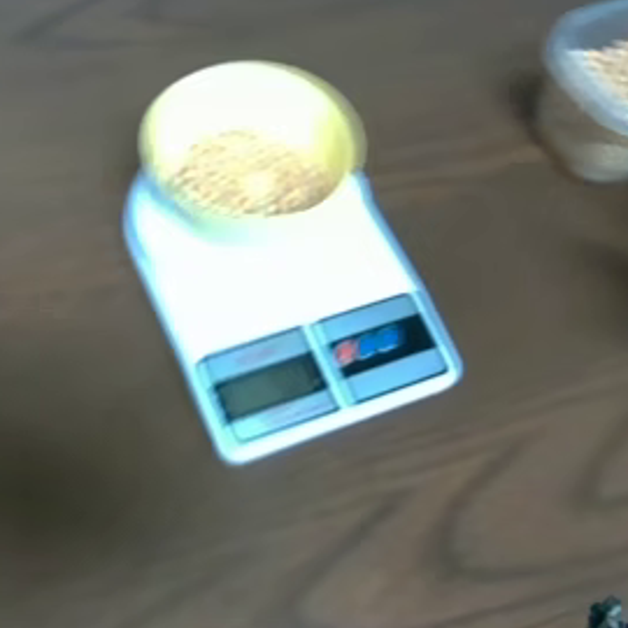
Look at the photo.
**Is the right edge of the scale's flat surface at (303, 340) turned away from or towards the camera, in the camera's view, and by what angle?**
15° away.

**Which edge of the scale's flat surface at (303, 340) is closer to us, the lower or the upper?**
Lower.

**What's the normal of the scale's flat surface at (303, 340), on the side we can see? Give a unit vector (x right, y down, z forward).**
(0.24, -0.46, -0.86)

